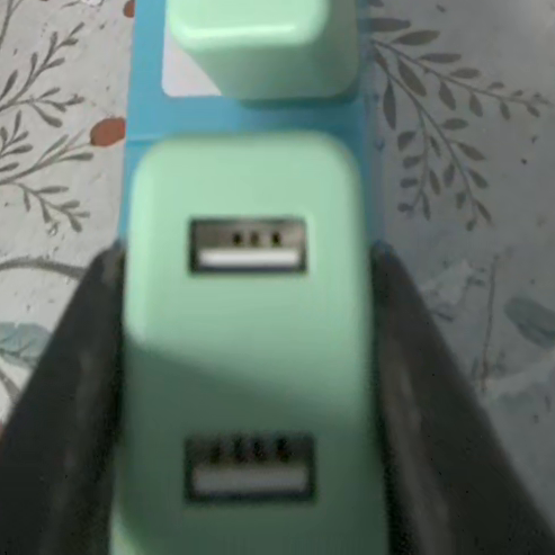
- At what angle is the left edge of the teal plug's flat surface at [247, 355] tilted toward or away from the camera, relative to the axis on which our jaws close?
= away by 2 degrees
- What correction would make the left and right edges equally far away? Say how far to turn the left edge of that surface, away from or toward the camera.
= turn it toward the camera by 2 degrees
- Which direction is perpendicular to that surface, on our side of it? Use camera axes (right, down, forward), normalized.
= x=0.00, y=0.02, z=-1.00
